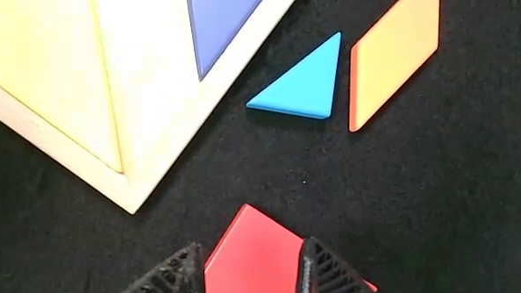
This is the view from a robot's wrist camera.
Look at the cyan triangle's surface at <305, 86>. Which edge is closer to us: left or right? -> Left.
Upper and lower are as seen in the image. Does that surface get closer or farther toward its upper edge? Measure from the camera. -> Farther.
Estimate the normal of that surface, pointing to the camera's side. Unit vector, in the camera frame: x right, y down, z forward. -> [0.16, -0.08, -0.98]
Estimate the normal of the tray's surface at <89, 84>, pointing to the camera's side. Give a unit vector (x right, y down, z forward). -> [0.19, -0.08, -0.98]
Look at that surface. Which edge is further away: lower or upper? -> Upper.
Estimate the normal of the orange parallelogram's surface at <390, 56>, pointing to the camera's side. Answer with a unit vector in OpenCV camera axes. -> [0.18, -0.03, -0.98]
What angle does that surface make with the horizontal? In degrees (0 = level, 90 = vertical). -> 2°.
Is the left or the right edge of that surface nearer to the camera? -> Left.
